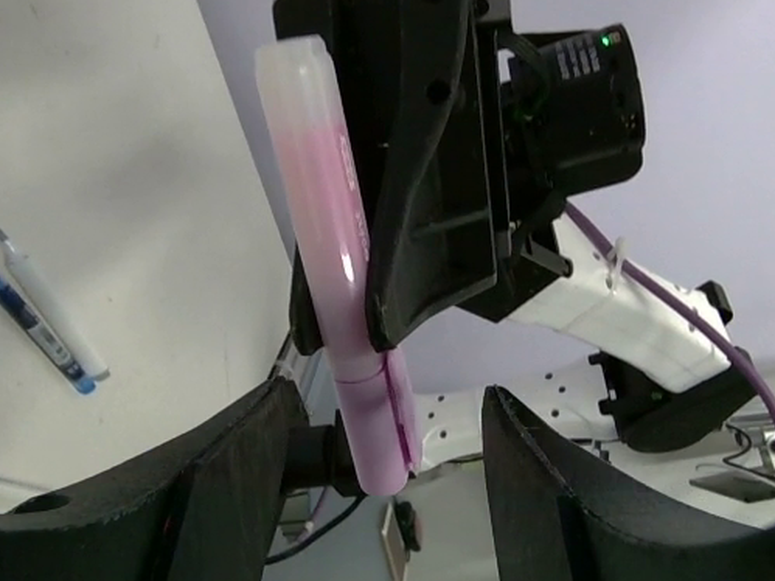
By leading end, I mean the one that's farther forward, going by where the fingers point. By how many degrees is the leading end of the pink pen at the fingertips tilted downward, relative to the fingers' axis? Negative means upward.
-65
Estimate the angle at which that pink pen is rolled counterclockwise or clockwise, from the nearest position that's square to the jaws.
11 degrees counterclockwise
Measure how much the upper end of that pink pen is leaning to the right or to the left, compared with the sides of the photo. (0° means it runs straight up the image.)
13 degrees to the left
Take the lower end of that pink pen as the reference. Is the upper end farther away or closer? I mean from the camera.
Closer
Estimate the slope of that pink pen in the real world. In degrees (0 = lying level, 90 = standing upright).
3 degrees
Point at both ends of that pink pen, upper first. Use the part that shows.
[287, 40] and [391, 494]
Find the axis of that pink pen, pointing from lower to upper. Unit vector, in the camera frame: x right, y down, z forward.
x=-0.18, y=-0.92, z=-0.36
